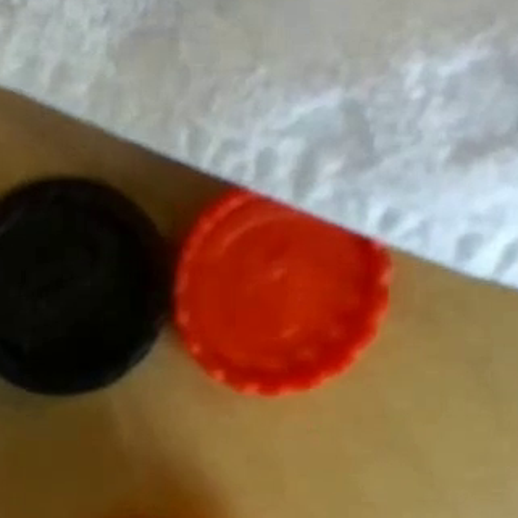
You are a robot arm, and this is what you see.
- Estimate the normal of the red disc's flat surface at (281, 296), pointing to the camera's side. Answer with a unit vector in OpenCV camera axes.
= (0.26, 0.15, -0.95)
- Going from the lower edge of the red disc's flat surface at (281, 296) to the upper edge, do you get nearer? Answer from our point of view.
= yes
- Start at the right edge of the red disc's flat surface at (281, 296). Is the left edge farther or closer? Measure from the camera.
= closer
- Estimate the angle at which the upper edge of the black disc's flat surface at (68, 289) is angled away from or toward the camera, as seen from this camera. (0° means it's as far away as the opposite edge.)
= toward by 7 degrees
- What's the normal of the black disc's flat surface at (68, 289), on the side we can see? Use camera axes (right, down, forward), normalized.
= (0.23, 0.10, -0.97)
